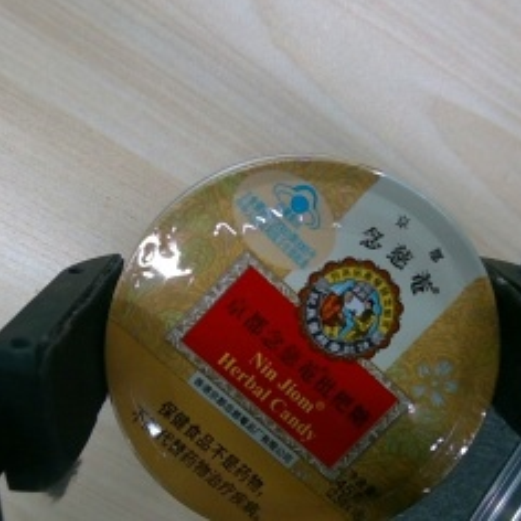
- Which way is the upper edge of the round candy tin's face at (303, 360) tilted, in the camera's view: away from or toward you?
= Toward me
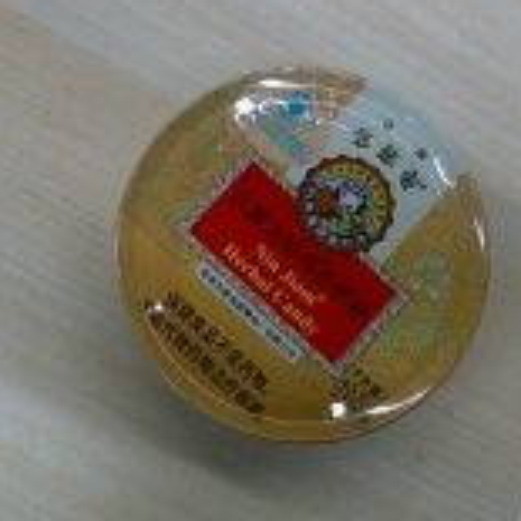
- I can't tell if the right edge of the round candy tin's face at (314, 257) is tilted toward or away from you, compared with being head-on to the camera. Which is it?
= Away from me
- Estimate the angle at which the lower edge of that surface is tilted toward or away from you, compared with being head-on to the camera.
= 3 degrees toward me
